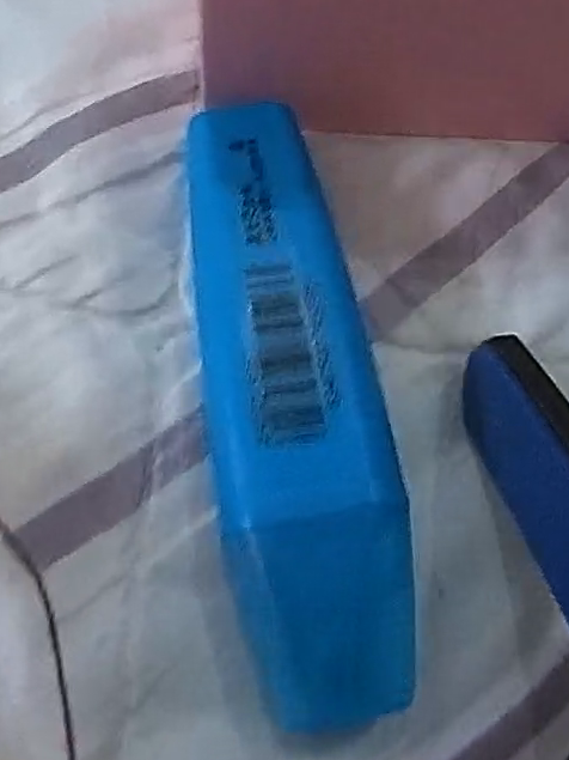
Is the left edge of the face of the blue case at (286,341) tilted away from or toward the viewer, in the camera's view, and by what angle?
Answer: toward by 5 degrees
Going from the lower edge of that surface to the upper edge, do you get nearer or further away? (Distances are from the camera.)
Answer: further away
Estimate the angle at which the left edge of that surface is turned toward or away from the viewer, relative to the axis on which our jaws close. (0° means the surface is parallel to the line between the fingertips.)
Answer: away by 3 degrees
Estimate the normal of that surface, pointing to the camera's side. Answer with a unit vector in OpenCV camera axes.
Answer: (0.08, -0.37, -0.92)
